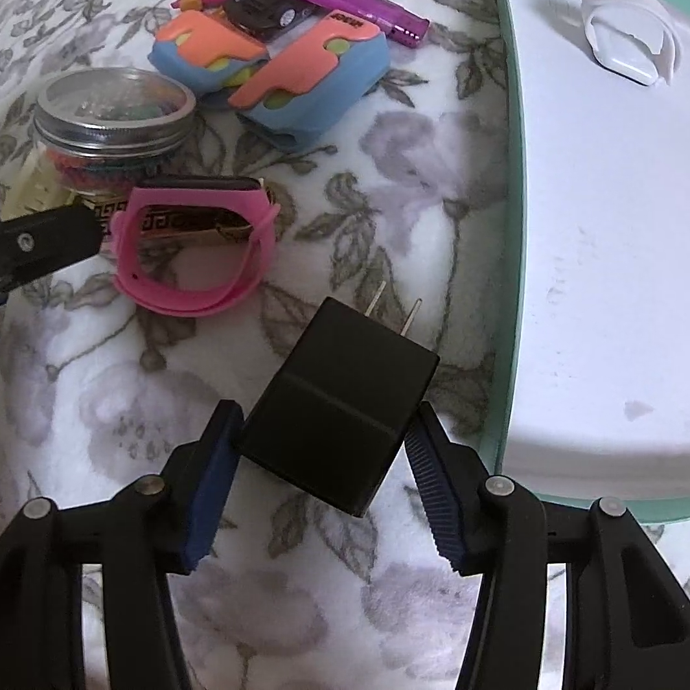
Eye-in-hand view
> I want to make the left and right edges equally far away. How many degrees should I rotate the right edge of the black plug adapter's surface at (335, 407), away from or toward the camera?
turn it toward the camera by 3 degrees
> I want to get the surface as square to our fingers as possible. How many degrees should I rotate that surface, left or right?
turn it left by 1 degree
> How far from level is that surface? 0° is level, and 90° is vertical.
14 degrees
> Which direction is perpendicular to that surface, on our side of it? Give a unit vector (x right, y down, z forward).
x=0.08, y=-0.24, z=-0.97
